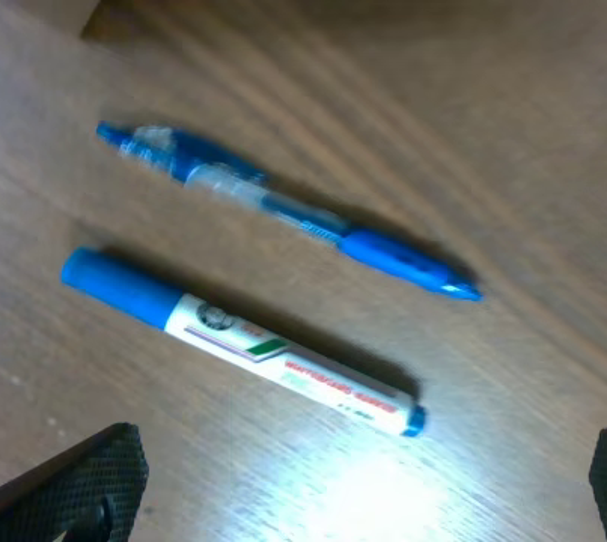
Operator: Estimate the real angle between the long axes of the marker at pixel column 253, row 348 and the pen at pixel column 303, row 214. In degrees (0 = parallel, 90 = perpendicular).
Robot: 2°.
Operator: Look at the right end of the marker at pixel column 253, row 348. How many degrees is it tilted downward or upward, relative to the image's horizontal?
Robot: Down by 25°.
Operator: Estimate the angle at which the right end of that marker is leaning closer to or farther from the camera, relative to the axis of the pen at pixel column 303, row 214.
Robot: Farther by 2°.
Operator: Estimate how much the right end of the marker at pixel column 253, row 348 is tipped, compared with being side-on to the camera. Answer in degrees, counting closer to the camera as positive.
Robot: 0
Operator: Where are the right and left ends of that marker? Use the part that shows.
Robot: column 423, row 425 and column 66, row 261
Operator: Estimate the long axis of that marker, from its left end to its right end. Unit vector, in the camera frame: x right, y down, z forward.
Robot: [0.90, 0.44, 0.03]
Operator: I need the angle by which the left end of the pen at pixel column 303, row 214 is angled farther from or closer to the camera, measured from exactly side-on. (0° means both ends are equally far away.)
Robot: Farther by 4°.
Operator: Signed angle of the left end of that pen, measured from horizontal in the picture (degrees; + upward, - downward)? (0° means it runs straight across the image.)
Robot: 26
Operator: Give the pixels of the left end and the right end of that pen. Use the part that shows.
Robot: column 102, row 117 and column 480, row 299
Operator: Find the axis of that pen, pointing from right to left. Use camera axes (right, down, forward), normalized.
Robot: [-0.90, -0.43, 0.01]
